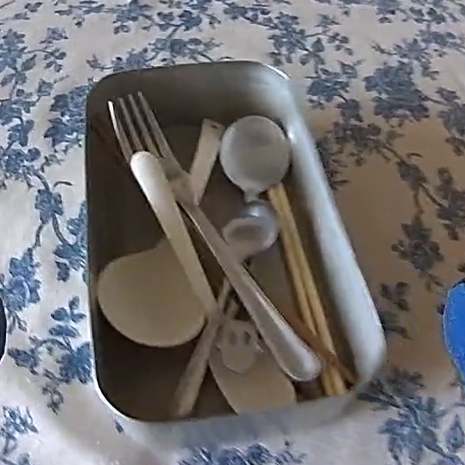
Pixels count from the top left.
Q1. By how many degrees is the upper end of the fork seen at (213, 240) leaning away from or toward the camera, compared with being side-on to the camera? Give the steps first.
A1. Ends: upper (119, 97); lower (312, 380)
Axis, lower to upper (right, down, forward): x=-0.55, y=-0.80, z=0.23
Result: away by 15 deg

